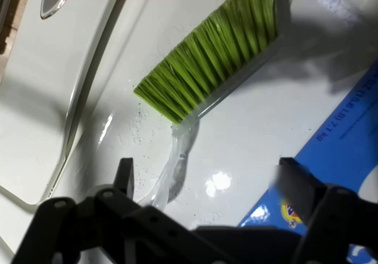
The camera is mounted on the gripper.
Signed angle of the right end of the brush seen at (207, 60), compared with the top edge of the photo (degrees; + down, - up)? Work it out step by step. Ends: right (278, 3); left (147, 109)
Result: -39
